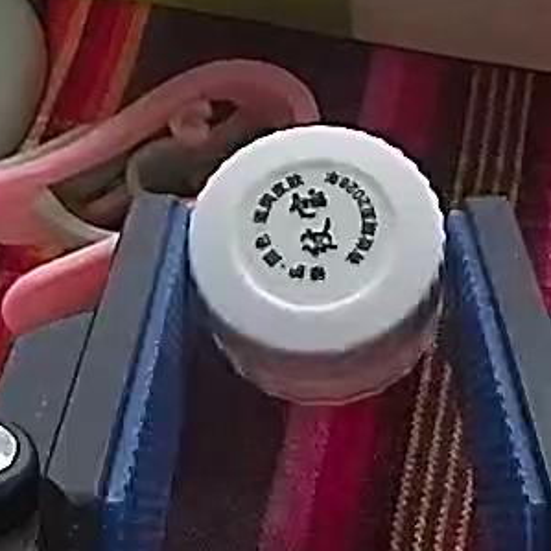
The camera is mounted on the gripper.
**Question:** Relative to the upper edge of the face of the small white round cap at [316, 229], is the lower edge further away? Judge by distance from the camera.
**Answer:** Nope.

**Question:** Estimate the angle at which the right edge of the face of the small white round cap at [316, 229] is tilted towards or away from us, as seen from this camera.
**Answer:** Towards by 4°.

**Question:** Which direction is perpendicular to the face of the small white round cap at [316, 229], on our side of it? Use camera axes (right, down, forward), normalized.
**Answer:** x=-0.10, y=-0.33, z=-0.94

